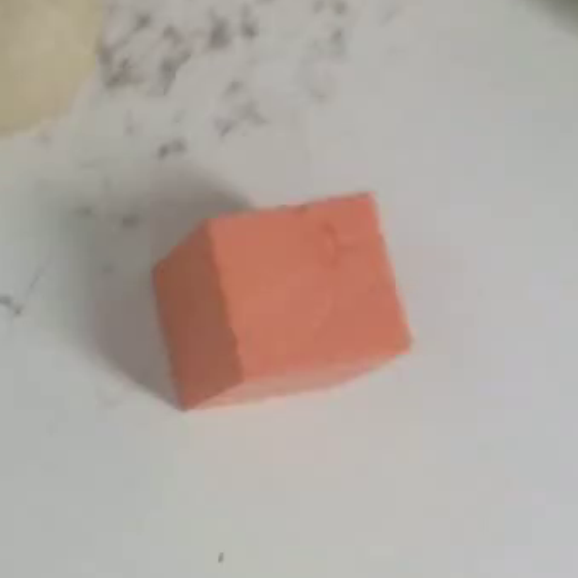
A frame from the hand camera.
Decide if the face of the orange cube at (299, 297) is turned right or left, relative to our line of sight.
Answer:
right
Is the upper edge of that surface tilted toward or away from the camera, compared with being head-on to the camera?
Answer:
away from the camera
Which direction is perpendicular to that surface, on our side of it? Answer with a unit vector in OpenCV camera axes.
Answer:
[0.39, -0.29, -0.87]
